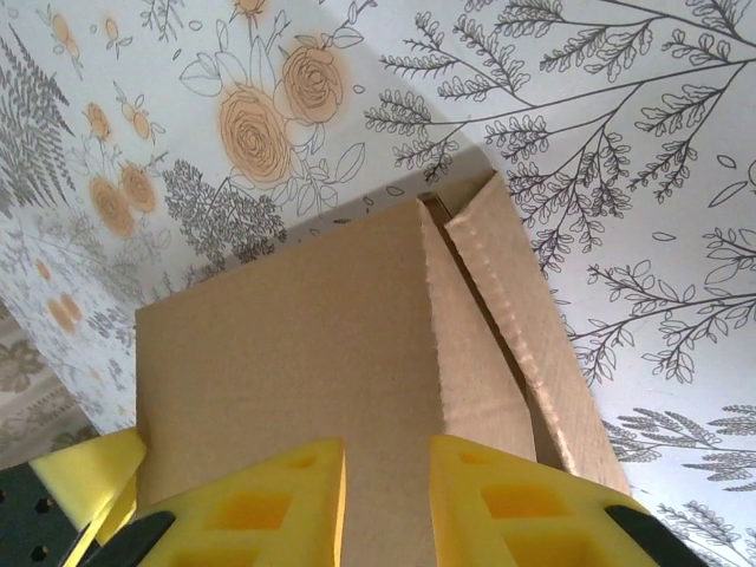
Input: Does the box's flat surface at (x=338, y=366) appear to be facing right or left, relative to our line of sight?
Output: Left.
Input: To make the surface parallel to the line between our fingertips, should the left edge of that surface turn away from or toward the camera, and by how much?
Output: Turn it 44 degrees toward the camera.
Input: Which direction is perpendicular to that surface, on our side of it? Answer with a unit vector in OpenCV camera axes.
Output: x=-0.70, y=-0.09, z=-0.71
